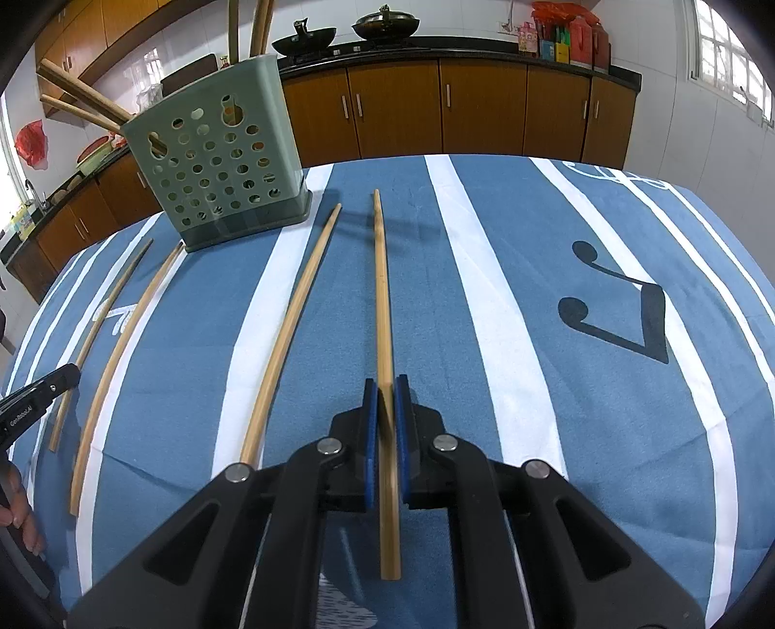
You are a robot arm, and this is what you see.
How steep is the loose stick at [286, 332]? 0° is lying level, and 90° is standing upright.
1°
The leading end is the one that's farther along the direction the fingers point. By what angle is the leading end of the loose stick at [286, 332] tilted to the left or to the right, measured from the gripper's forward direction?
To the right by 8°
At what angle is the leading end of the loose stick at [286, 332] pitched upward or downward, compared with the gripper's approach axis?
Upward by 36°
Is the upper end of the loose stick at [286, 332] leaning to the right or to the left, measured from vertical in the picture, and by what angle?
To the right by 20°
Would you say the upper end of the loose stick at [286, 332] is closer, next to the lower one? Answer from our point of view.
No
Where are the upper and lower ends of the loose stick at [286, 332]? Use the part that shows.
[339, 204] and [246, 464]
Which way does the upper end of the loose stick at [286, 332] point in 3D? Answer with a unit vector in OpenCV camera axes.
(0.11, -0.77, 0.62)
